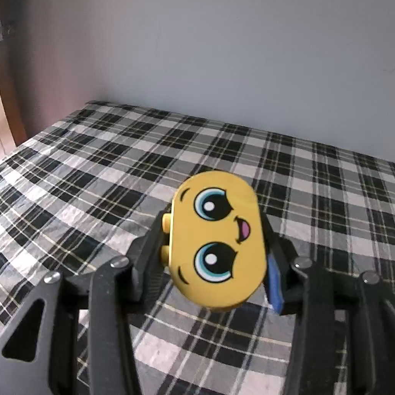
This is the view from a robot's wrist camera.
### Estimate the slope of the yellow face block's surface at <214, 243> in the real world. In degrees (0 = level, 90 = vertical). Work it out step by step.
Normal (right, down, forward): [-0.11, -0.52, -0.85]
Up: [0.01, -0.72, -0.69]
Result: 16°

